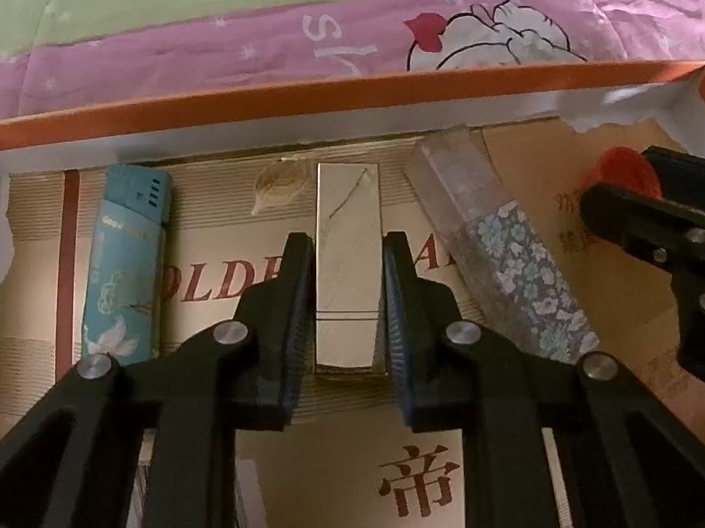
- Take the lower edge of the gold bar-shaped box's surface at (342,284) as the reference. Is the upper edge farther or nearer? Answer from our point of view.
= Farther
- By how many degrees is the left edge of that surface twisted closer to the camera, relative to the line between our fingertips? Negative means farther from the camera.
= 4
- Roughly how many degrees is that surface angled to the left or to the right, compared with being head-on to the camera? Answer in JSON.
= {"direction": "right", "degrees": 4}
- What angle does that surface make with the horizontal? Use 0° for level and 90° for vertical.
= 3 degrees
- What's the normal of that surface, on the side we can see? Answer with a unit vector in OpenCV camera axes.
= x=0.09, y=-0.31, z=-0.95
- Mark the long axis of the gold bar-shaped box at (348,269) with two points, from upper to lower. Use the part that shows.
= (350,163) and (346,374)
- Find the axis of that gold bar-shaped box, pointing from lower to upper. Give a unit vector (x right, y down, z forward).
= x=0.01, y=-0.94, z=0.34
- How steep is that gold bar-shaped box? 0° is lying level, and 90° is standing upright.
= 4 degrees
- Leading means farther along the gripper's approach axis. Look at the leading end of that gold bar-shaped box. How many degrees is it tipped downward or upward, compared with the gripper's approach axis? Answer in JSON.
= {"direction": "up", "degrees": 38}
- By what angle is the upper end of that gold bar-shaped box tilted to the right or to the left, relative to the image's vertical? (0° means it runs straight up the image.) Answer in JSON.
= {"direction": "right", "degrees": 1}
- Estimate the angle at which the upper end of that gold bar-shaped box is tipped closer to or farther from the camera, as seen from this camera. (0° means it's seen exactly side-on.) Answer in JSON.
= {"direction": "farther", "degrees": 20}
